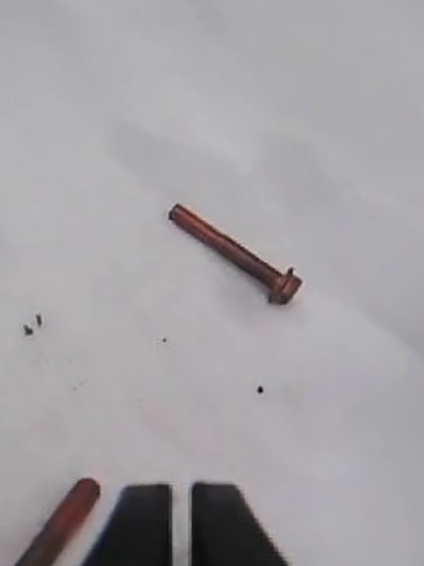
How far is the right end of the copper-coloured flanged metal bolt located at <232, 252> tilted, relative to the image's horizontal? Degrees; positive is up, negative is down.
-35
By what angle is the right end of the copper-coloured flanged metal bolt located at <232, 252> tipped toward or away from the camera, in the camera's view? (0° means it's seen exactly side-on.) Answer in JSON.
{"direction": "away", "degrees": 5}
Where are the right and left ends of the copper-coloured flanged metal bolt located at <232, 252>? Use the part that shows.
<294, 294> and <171, 209>
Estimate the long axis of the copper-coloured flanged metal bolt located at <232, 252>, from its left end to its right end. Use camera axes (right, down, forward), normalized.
(0.82, 0.57, 0.09)
